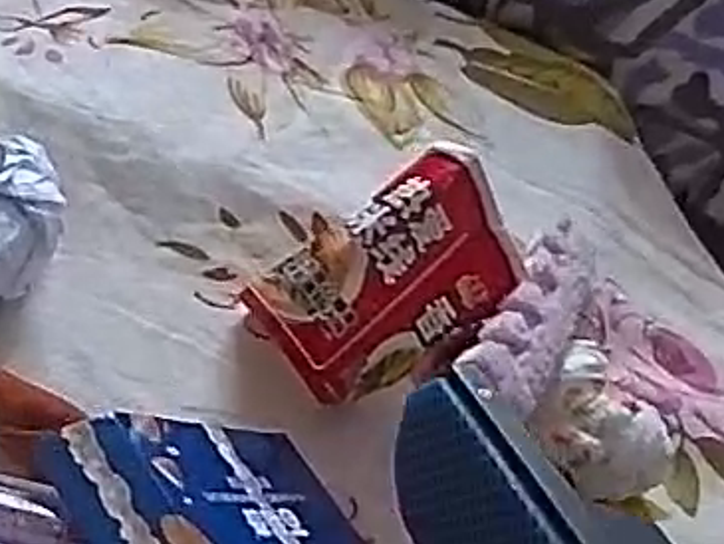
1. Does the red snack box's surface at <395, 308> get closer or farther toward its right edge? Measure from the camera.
Farther.
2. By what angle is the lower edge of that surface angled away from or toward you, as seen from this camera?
Away from me by 6°.
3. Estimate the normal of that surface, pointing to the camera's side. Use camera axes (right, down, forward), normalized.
(0.45, 0.07, -0.89)
